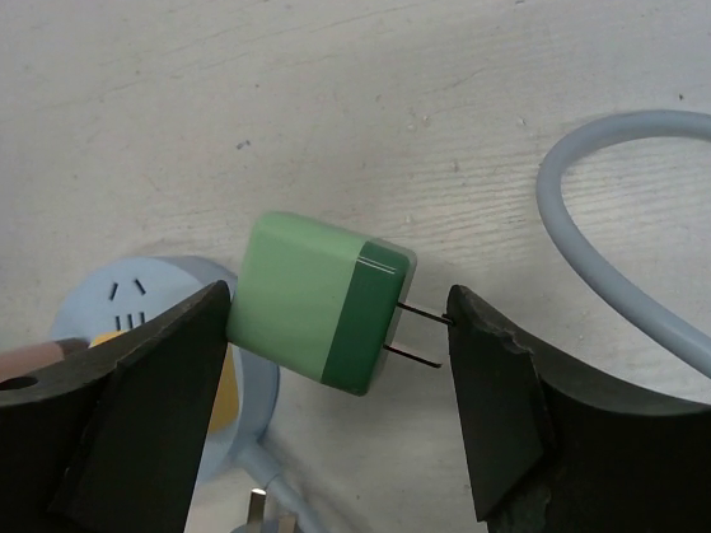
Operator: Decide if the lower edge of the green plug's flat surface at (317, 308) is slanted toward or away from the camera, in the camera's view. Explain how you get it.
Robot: Normal (right, down, forward): (-0.24, 0.11, -0.97)
Result: away
